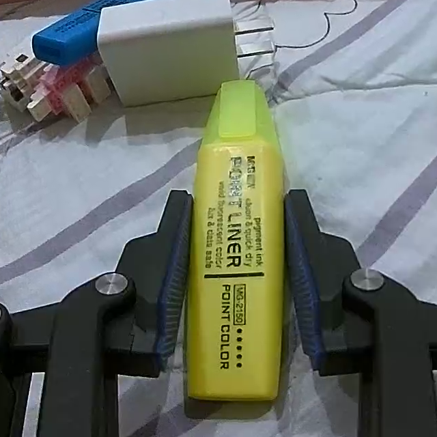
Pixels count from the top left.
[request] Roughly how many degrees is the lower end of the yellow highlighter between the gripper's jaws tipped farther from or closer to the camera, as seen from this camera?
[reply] 26 degrees closer
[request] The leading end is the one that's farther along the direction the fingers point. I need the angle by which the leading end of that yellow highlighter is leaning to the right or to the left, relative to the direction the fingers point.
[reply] 3 degrees right
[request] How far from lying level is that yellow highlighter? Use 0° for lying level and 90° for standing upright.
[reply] 4 degrees
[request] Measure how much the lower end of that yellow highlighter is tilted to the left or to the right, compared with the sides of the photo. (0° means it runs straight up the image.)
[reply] 3 degrees left
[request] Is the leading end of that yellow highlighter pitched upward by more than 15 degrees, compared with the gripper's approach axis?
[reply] yes
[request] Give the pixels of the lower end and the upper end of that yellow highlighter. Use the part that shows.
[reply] 229,412 and 245,80
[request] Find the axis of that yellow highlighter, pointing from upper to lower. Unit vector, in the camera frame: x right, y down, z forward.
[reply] x=-0.07, y=0.90, z=-0.44
